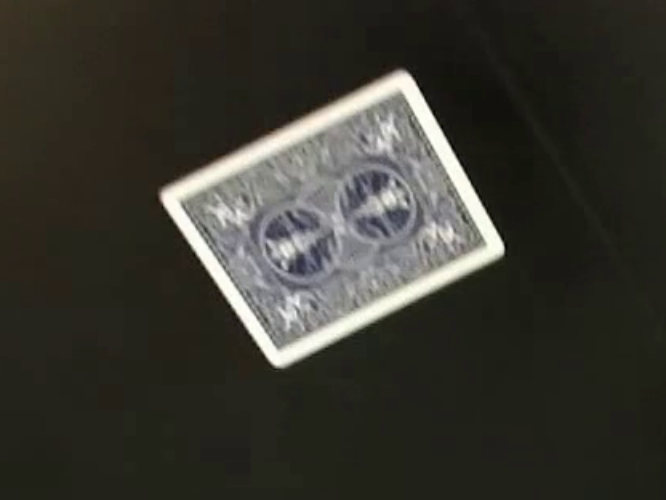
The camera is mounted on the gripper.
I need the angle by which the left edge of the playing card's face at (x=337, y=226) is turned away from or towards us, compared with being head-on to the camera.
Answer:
7 degrees away
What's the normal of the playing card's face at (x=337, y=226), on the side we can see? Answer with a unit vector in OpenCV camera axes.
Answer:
x=-0.13, y=0.13, z=-0.98
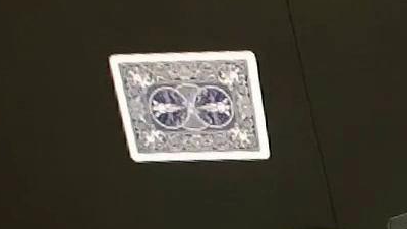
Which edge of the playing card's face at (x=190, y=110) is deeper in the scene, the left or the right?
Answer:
left
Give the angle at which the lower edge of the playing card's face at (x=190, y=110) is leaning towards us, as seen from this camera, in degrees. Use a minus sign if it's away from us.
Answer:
-11
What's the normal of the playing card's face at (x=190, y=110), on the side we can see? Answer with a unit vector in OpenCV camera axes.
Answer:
x=-0.40, y=0.18, z=-0.90
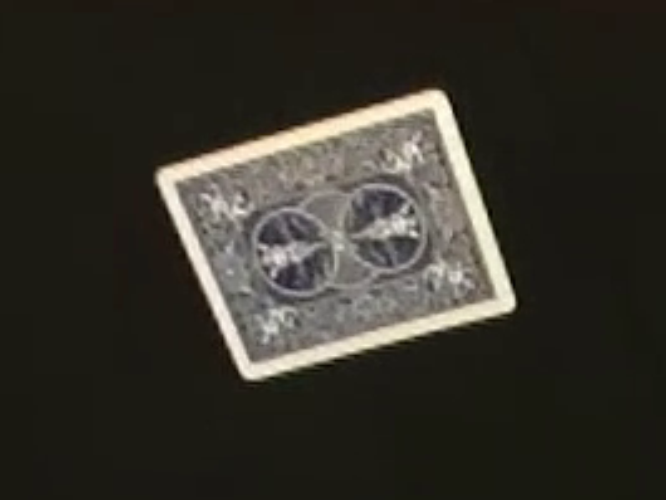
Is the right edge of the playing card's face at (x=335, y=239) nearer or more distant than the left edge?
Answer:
nearer
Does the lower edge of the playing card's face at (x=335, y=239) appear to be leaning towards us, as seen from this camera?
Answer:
no
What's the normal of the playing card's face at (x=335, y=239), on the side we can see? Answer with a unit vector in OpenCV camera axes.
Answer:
x=-0.23, y=0.27, z=-0.93
